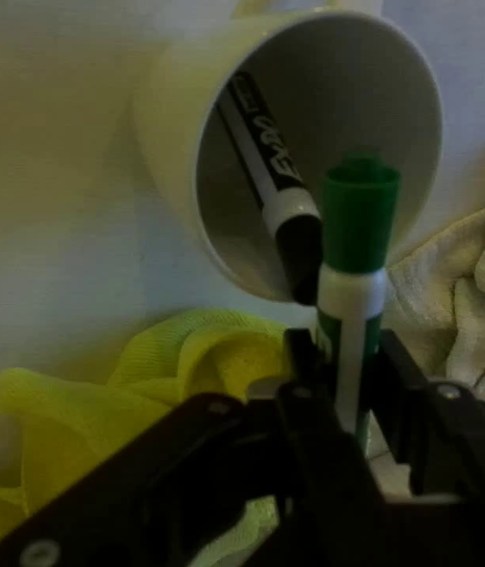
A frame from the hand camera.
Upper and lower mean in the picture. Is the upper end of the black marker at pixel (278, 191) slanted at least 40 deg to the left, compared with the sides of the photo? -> Nope.
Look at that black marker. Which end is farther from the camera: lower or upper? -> Upper.
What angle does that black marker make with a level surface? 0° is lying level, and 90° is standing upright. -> 59 deg.
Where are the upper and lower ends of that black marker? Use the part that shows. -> (231, 75) and (322, 301)
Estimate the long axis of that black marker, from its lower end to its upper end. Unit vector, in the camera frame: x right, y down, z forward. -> x=-0.26, y=-0.81, z=0.52
